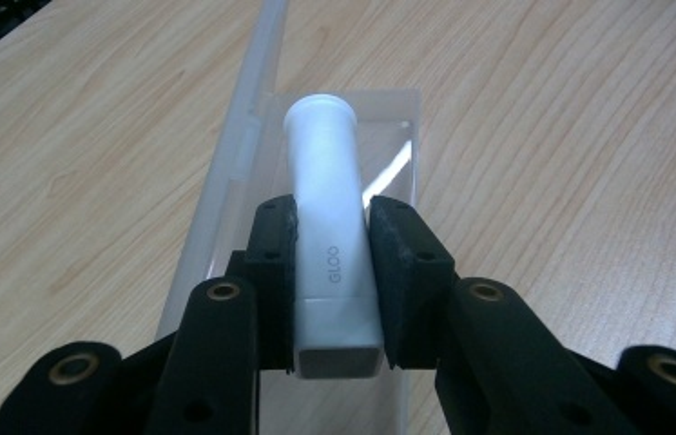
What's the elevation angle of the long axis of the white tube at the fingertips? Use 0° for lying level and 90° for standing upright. 5°
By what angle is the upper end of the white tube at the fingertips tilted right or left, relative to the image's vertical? left by 4°
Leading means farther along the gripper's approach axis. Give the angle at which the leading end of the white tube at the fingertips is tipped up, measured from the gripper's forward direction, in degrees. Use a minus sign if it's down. 39
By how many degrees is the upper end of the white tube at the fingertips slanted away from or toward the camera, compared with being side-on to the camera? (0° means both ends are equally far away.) away by 35°
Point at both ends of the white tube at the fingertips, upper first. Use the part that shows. (322,94) and (340,376)
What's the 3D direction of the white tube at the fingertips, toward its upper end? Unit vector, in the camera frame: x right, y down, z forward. (-0.06, -0.83, 0.55)
